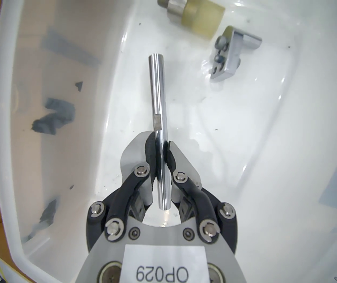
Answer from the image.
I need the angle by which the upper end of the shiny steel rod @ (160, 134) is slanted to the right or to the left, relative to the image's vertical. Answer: left by 3 degrees
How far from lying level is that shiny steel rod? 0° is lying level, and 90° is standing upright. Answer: 2 degrees
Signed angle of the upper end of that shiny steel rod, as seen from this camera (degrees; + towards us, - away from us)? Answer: 6
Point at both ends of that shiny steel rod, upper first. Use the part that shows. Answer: (155, 53) and (165, 210)
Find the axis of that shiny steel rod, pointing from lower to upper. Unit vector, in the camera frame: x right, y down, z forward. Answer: (-0.05, -0.99, -0.14)
